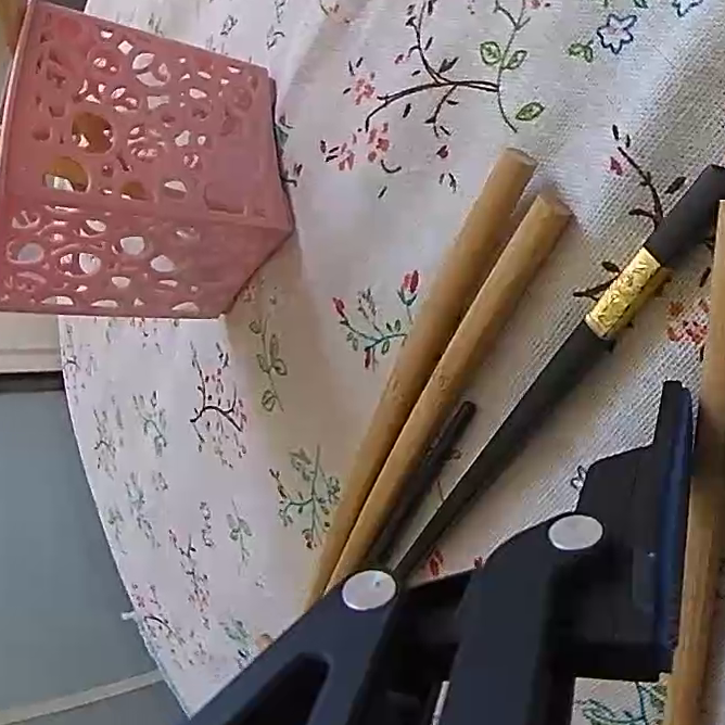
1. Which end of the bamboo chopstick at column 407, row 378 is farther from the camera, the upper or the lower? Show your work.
Ends: upper column 527, row 156; lower column 310, row 606
Axis, lower to upper (right, down, forward): x=0.35, y=-0.74, z=-0.57
Result: Lower
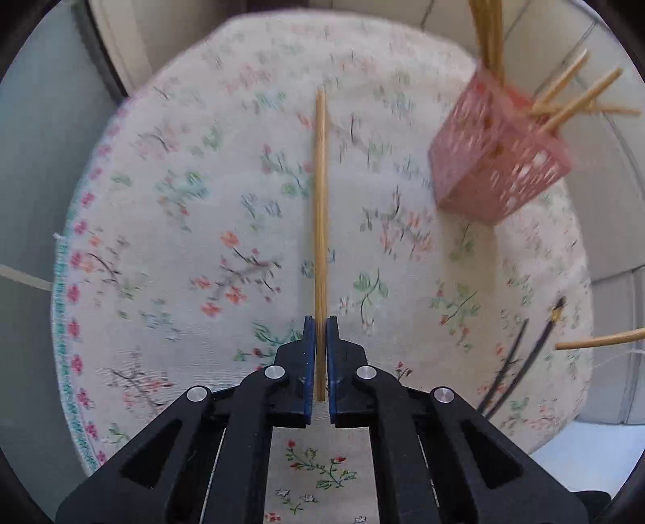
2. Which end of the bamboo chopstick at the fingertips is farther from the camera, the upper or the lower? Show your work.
Ends: upper column 321, row 89; lower column 321, row 401
Axis, lower to upper (right, down, forward): x=0.00, y=-0.95, z=0.32
Result: Upper
